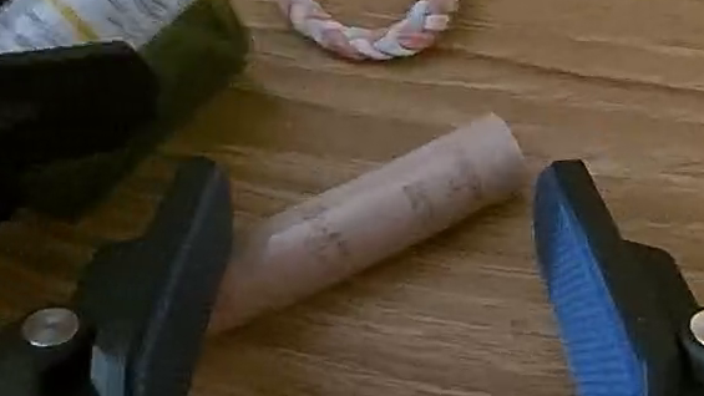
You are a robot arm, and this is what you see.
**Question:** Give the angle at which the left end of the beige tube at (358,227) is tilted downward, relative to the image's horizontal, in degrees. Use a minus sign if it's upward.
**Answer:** 27

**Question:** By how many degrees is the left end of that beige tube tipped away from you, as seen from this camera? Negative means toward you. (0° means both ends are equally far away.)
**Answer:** -5

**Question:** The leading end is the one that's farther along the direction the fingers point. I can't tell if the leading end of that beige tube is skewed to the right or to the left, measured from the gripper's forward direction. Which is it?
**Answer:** To the right.

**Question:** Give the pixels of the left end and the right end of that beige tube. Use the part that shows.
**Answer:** (197,304) and (516,142)

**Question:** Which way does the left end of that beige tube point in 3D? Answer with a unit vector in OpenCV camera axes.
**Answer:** x=-0.89, y=0.45, z=-0.09

